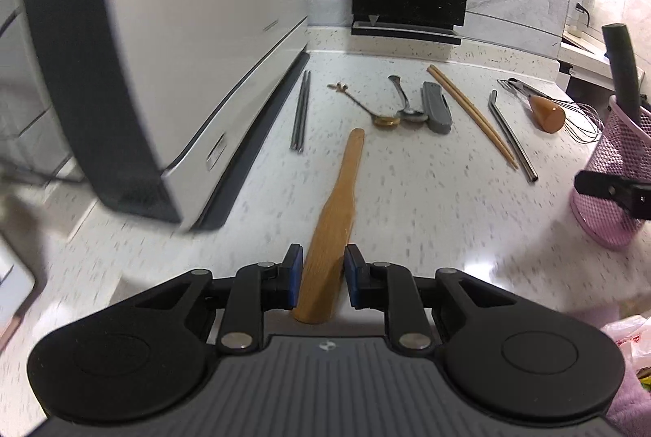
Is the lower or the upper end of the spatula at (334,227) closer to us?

lower

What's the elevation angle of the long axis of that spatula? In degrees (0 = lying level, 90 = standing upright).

1 degree

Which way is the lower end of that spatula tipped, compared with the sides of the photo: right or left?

left

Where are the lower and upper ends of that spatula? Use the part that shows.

(309,324) and (359,128)

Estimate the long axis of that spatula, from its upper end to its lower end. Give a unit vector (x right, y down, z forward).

(-0.21, 0.73, -0.66)

